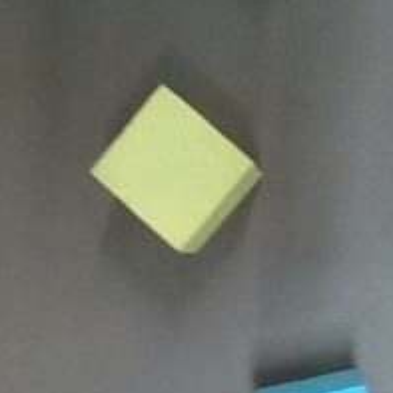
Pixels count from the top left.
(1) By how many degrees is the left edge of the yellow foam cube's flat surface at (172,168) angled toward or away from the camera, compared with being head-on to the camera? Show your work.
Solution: Normal (right, down, forward): [-0.11, -0.06, -0.99]
Result: away from the camera by 8°
